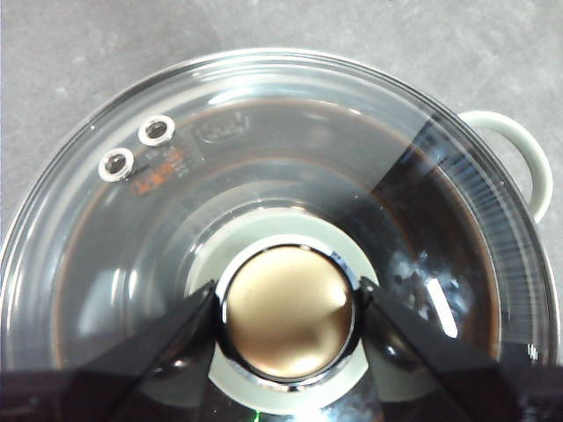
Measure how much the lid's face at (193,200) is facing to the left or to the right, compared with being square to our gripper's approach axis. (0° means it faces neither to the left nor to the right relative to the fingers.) to the right by 3 degrees
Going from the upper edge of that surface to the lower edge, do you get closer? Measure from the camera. yes
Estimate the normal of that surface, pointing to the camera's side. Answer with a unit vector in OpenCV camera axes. [0.03, -0.16, -0.99]
